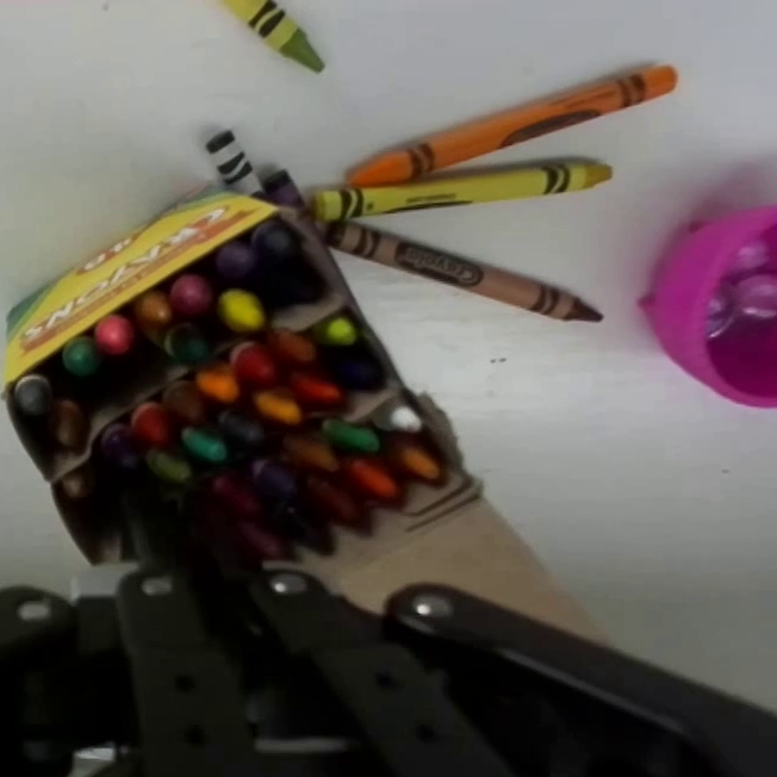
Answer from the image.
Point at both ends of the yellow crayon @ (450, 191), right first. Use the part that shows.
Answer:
(611, 171) and (310, 209)
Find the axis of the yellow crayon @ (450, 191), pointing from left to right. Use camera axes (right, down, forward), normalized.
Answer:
x=0.93, y=-0.11, z=0.34
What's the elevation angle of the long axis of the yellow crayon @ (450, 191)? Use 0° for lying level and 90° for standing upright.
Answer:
0°.
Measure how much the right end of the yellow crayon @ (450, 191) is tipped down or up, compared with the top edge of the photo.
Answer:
7° up.
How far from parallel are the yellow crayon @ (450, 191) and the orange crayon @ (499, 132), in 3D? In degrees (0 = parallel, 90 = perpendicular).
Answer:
11°.
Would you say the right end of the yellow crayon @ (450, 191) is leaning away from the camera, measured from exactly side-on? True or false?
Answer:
True.
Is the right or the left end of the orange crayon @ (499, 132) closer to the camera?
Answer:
Left.
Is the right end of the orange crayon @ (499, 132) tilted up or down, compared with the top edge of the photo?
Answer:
Up.
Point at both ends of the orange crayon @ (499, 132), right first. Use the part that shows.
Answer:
(677, 73) and (349, 181)
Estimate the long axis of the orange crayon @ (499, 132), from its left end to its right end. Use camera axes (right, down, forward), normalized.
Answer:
x=0.92, y=-0.29, z=0.27
